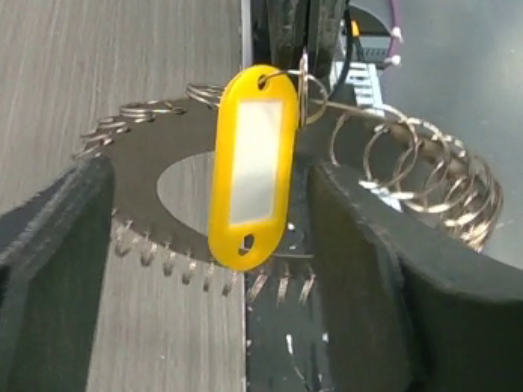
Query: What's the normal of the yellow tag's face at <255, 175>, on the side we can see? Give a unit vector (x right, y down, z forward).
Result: [0.43, 0.39, -0.81]
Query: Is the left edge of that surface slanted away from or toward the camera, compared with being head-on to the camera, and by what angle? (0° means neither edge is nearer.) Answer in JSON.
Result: {"direction": "toward", "degrees": 27}
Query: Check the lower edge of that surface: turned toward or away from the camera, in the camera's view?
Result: away
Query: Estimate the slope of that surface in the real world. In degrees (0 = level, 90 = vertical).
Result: 52°
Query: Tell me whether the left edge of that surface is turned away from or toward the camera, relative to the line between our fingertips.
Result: toward
